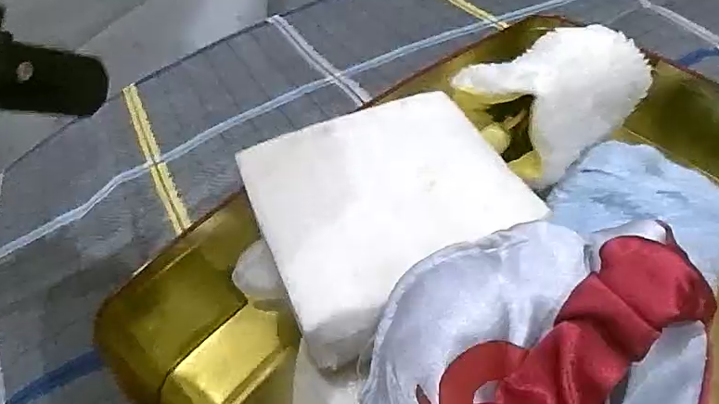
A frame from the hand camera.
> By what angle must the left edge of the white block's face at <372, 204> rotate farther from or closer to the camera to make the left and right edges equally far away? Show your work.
Normal (right, down, forward): (-0.14, -0.69, -0.71)
Result: turn it closer to the camera by 10 degrees
